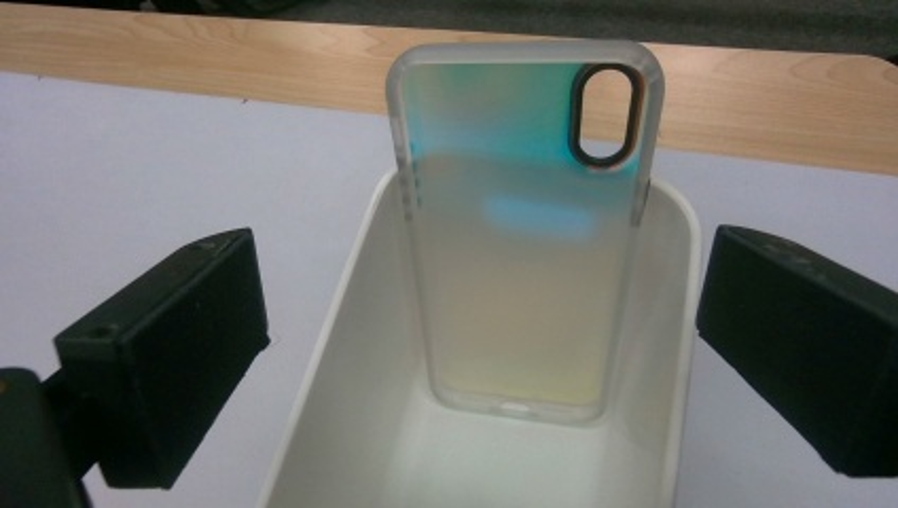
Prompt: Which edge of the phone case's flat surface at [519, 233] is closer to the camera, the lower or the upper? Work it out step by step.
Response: Normal (right, down, forward): (-0.20, 0.59, -0.78)
Result: upper

